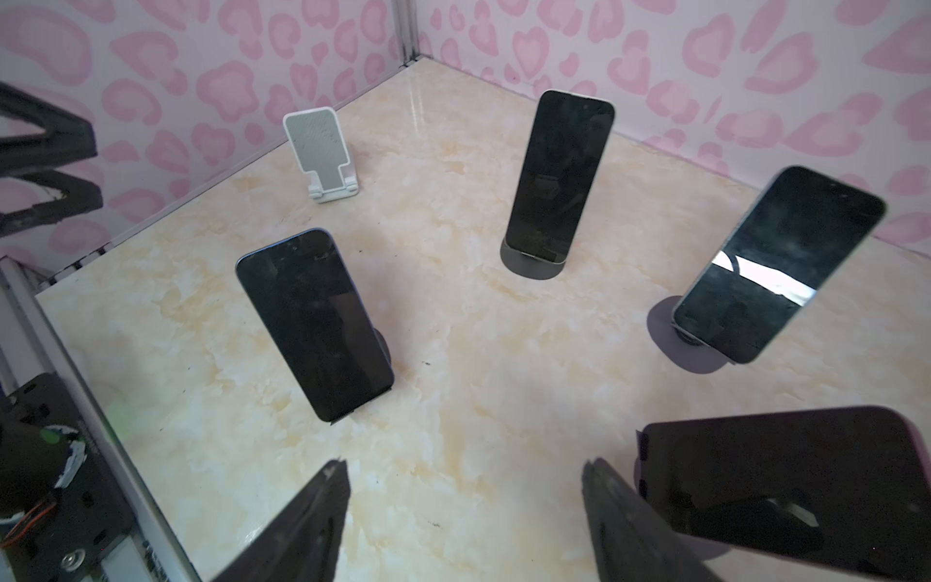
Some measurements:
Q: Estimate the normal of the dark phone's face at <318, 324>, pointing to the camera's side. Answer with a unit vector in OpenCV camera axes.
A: (0.40, 0.20, -0.89)
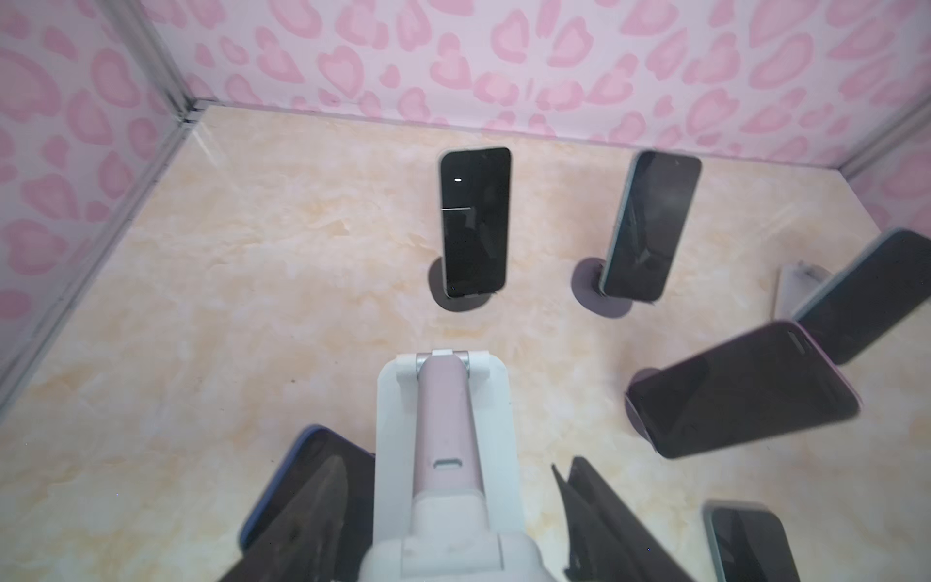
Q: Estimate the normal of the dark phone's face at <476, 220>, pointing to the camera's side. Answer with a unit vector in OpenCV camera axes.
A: (0.21, 0.51, -0.83)
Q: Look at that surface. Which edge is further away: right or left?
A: The right edge
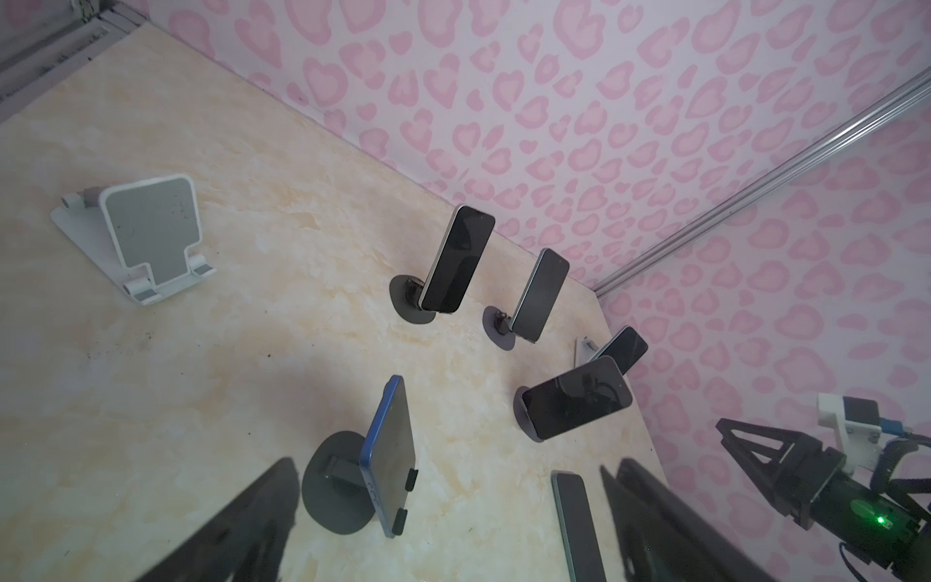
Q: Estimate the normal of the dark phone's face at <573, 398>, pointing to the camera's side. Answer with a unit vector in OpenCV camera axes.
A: (-0.34, -0.23, -0.91)
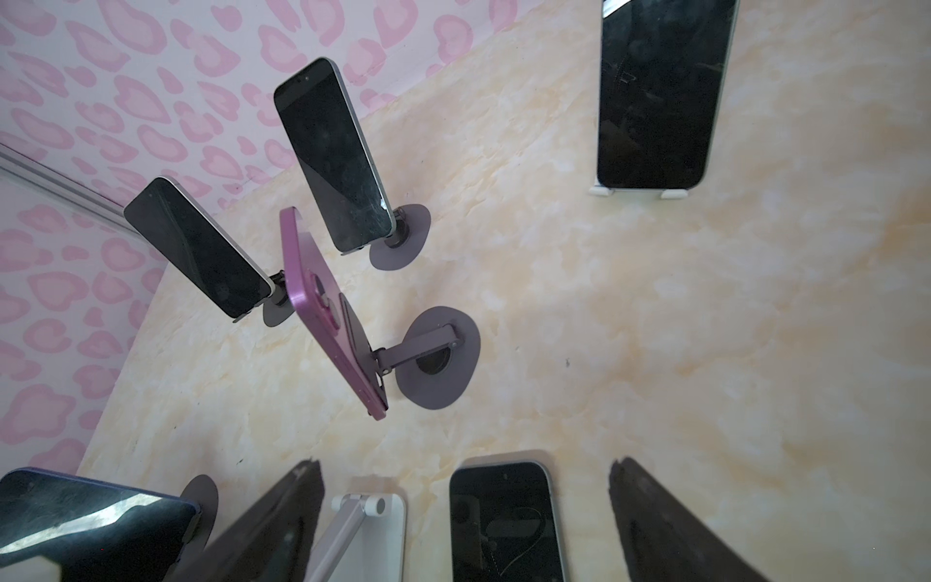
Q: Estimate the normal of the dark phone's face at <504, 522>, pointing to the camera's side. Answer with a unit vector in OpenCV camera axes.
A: (-0.46, -0.40, -0.79)
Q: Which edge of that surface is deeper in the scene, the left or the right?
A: The left edge
